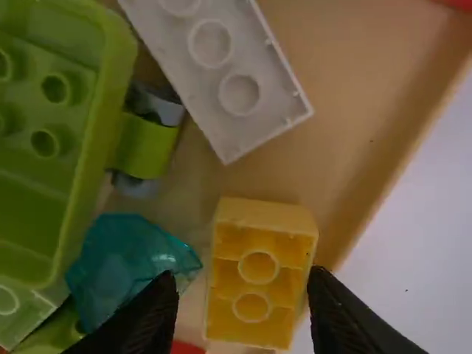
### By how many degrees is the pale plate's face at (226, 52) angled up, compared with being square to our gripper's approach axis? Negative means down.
6

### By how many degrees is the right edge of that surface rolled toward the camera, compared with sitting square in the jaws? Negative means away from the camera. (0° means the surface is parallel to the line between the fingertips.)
-1

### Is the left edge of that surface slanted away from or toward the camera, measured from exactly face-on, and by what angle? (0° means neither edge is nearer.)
away by 2°

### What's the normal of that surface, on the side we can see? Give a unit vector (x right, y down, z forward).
[0.00, 0.33, -0.94]

